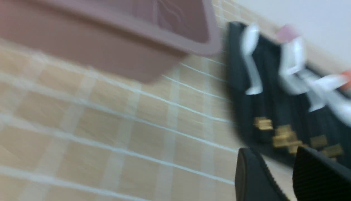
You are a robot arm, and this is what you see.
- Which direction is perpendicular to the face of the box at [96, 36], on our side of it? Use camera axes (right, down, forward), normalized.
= [-0.07, 0.91, -0.40]
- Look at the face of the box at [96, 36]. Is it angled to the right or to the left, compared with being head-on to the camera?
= left
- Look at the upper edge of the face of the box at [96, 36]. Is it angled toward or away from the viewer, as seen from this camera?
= toward
